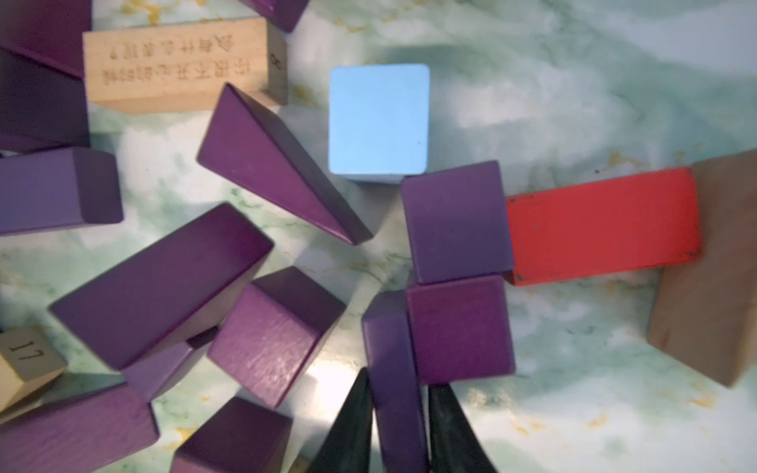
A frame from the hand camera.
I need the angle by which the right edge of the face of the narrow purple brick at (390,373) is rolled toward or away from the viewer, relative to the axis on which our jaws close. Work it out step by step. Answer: Normal (right, down, forward): (-0.14, 0.06, -0.99)
Line between the fingertips: (1.00, 0.01, -0.06)
Result: 4 degrees toward
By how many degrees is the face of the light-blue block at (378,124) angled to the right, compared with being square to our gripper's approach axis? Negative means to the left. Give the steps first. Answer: Normal (right, down, forward): (-0.12, 0.10, -0.99)
Fingers: (0.06, -0.46, 0.89)
Result: -3
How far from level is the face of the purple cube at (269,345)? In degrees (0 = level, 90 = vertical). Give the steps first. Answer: Normal (right, down, forward): (-0.08, 0.03, -1.00)
Up: (-0.13, 0.05, -0.99)
Result: 3 degrees
